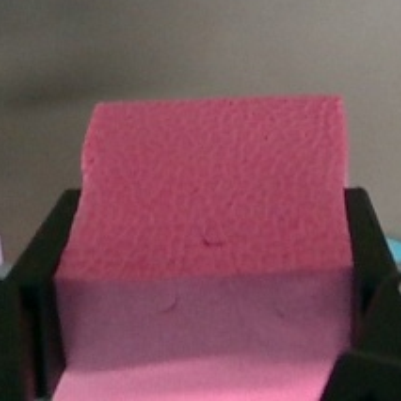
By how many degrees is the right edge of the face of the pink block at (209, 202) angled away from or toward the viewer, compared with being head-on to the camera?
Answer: 3° toward the viewer
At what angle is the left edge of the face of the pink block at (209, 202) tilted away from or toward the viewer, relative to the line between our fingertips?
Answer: 1° toward the viewer
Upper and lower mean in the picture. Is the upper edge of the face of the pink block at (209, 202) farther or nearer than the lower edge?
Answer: Farther
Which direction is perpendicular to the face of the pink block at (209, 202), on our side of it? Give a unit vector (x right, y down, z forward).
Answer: (-0.04, -0.80, -0.60)
